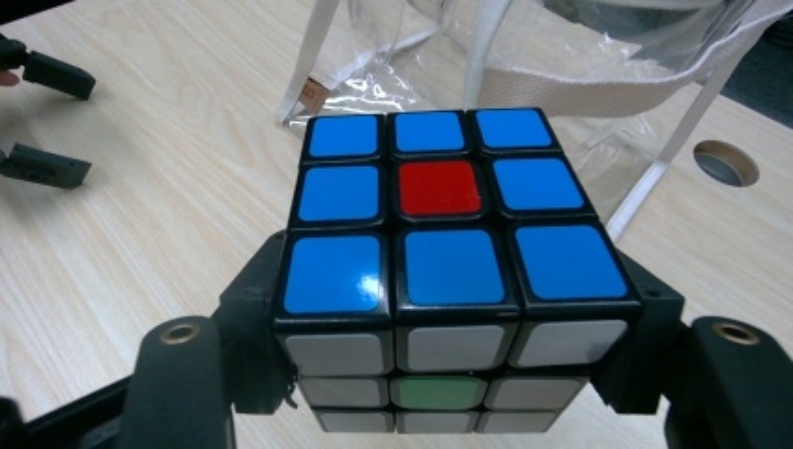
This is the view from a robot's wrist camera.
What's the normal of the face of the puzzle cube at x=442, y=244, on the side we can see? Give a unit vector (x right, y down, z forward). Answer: [-0.03, -0.64, -0.77]
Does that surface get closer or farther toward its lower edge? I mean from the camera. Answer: closer
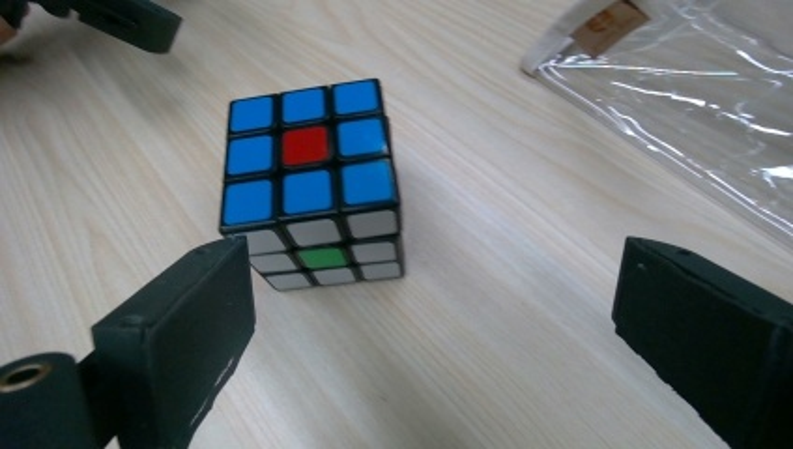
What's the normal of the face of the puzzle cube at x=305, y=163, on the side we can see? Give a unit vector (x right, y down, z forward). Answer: [-0.07, -0.47, -0.88]
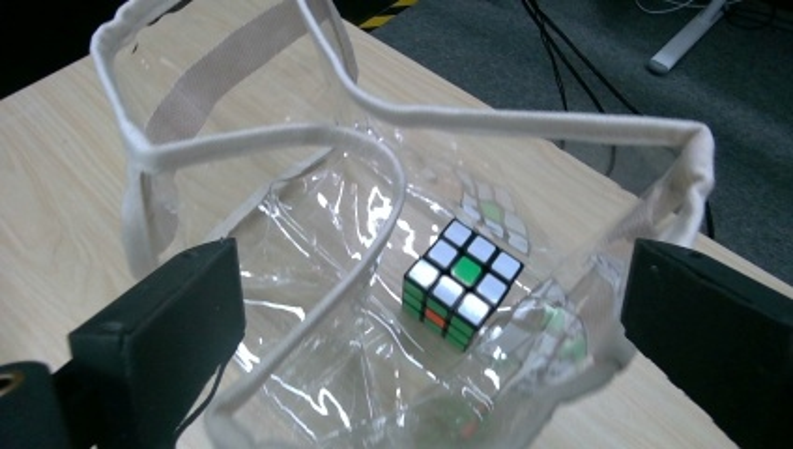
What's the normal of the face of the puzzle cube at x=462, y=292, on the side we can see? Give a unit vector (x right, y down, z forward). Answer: [0.04, -0.48, -0.88]
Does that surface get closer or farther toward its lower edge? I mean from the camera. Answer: closer
